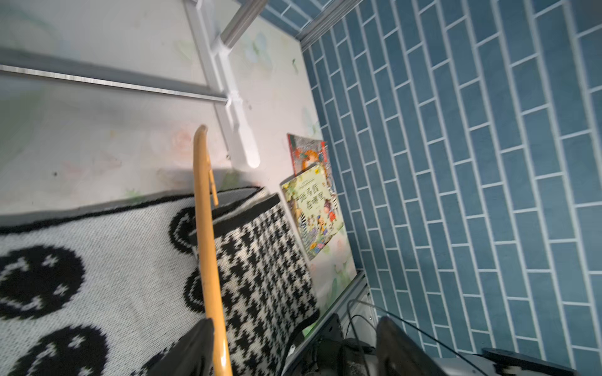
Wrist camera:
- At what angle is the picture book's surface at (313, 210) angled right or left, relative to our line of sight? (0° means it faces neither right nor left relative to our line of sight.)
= 52 degrees right
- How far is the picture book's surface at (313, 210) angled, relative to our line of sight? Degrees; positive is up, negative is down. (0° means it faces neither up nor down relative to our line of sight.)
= 10
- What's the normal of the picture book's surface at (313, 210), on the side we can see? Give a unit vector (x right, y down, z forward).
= [0.74, -0.17, -0.65]
